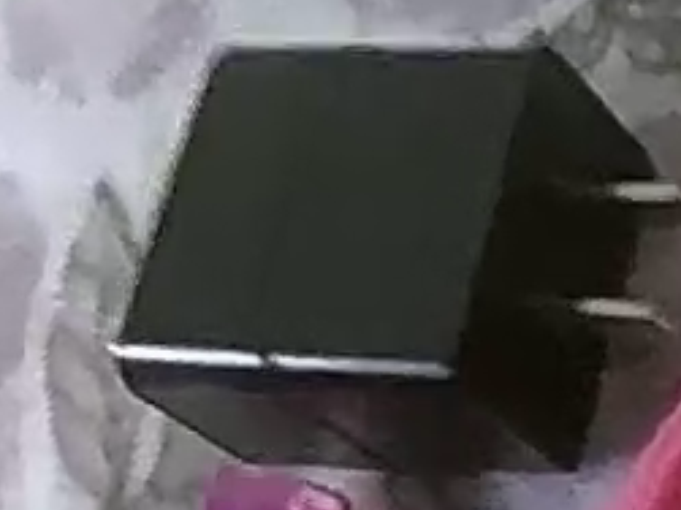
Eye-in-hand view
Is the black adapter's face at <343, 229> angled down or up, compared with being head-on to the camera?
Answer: Up.
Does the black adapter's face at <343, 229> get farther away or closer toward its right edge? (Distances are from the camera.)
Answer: Closer.
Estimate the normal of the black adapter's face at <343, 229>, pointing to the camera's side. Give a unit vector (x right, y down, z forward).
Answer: [-0.58, -0.42, -0.70]
